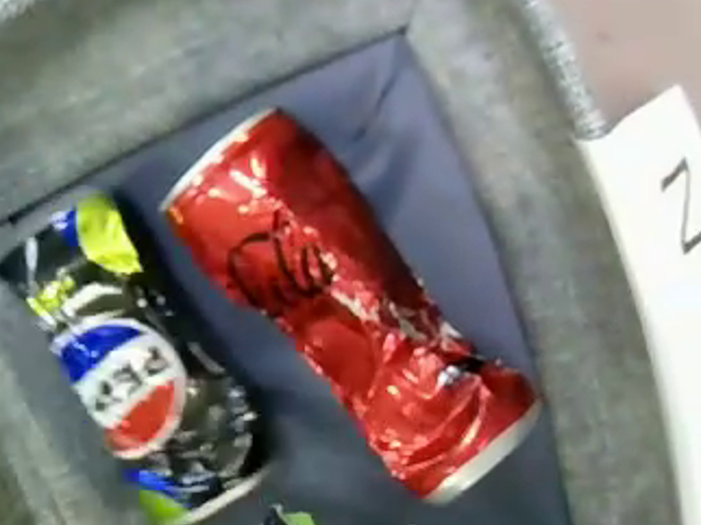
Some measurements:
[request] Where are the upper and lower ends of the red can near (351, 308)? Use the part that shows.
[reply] (210, 149) and (481, 476)
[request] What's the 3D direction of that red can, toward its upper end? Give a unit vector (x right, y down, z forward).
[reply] [-0.65, -0.75, -0.09]
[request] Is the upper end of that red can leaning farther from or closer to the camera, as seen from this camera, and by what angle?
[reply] Closer by 8 degrees
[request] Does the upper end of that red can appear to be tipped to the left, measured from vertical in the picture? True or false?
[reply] True
